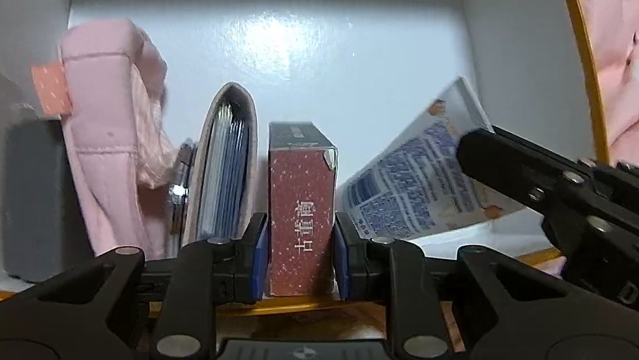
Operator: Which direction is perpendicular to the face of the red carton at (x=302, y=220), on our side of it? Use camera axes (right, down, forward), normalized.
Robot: x=0.14, y=0.06, z=-0.99
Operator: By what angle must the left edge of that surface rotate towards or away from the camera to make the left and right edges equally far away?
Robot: Turn it away from the camera by 6 degrees.
